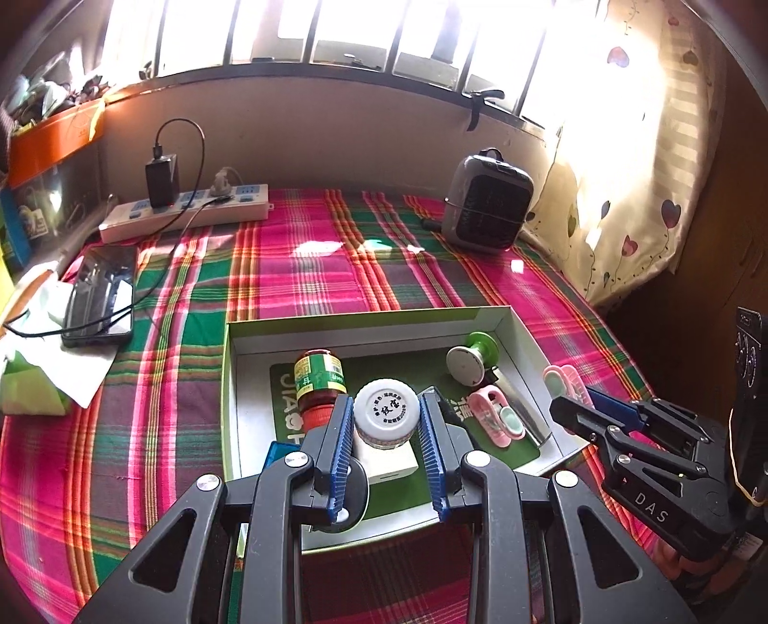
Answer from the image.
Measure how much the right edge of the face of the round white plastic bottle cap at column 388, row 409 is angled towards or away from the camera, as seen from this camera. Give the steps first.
Normal (right, down, forward): x=-0.01, y=-0.59, z=-0.80
Result: 0°
